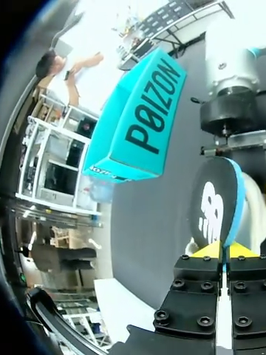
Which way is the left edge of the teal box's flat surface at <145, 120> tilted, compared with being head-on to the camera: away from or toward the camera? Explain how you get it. Normal (right, down, forward): (0.49, -0.07, -0.87)
Result: Toward the camera
